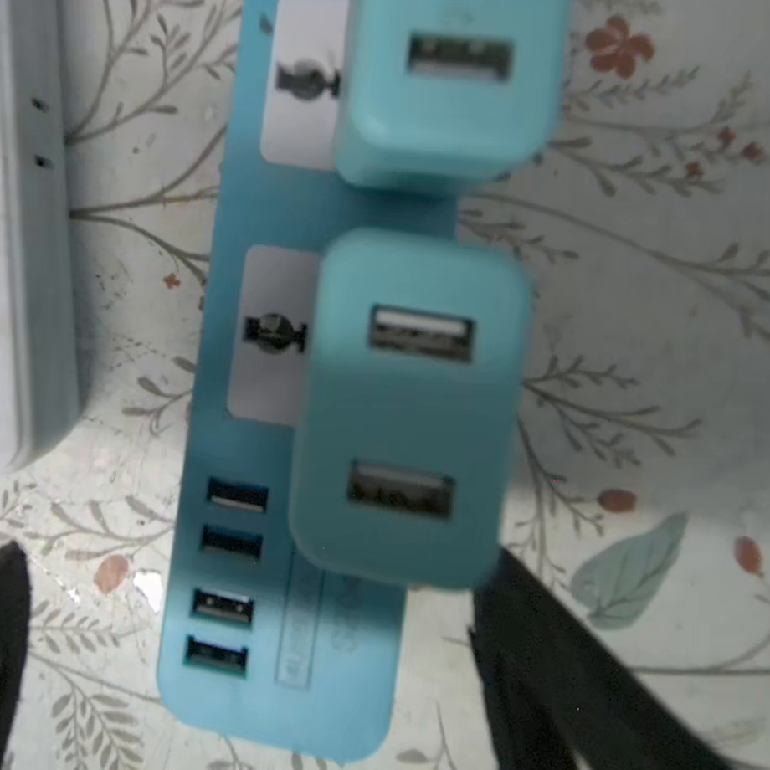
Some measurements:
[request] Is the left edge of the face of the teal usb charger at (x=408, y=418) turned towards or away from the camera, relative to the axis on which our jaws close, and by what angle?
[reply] 8° away.
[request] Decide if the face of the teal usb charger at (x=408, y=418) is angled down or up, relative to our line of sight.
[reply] Down.
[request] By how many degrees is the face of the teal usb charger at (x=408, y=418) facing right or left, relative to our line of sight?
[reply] 8° right.
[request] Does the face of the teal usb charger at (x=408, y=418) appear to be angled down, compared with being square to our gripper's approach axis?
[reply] No.
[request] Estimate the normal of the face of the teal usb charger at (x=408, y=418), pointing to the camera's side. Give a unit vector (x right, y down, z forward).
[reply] (0.10, 0.19, -0.98)
